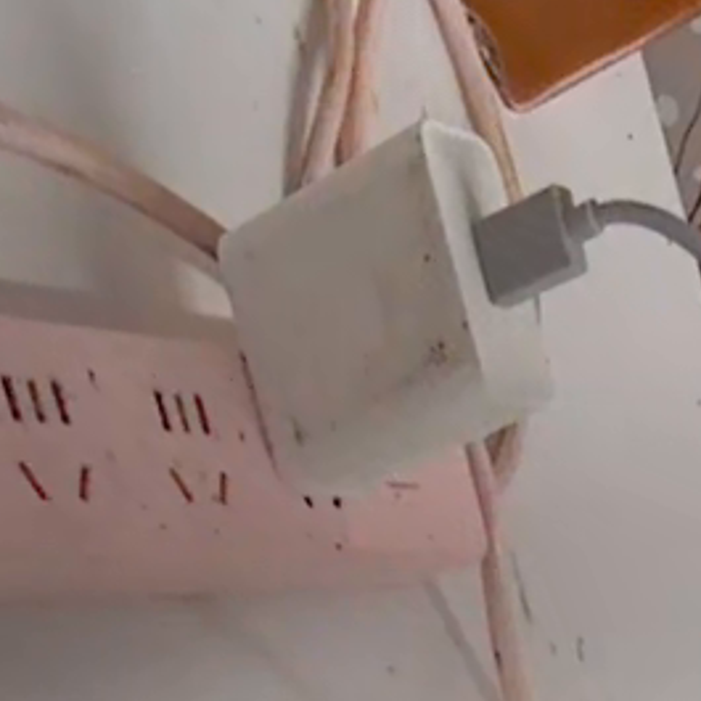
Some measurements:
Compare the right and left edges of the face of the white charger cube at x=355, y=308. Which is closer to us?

Right

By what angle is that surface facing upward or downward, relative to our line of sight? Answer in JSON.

{"direction": "up", "degrees": 6}

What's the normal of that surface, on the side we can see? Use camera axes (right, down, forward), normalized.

(-0.55, -0.07, -0.83)

